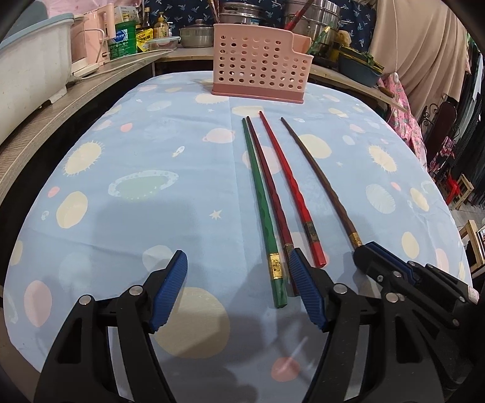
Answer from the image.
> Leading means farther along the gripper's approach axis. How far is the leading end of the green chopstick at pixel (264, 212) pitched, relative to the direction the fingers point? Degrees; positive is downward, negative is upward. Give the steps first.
Ends: upper (243, 118); lower (281, 307)
Axis, lower to upper (right, down, forward): (-0.10, -0.78, 0.61)
Fingers: (-0.04, -0.27, 0.96)
Result: -36
